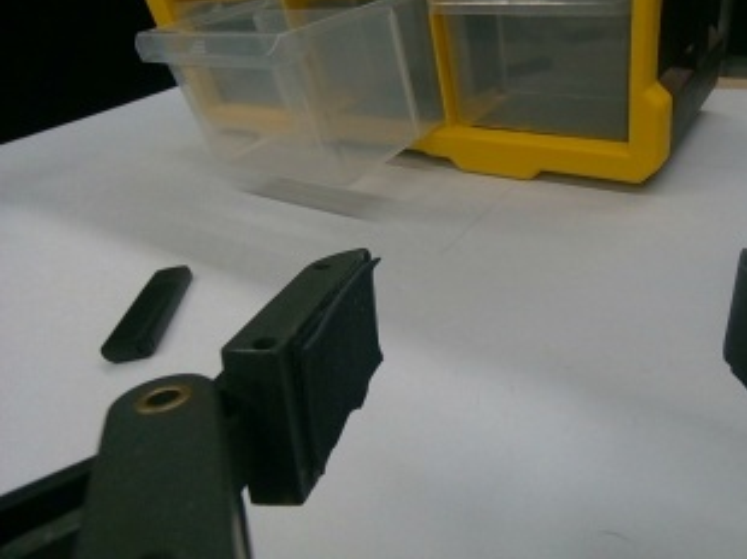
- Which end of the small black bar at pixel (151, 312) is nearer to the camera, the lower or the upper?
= Lower
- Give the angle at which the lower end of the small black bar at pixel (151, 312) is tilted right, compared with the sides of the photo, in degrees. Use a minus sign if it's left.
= -31
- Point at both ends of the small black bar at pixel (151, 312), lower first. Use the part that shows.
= (120, 363) and (180, 264)
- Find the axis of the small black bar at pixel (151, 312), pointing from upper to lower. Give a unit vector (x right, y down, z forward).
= [-0.02, 0.56, -0.83]
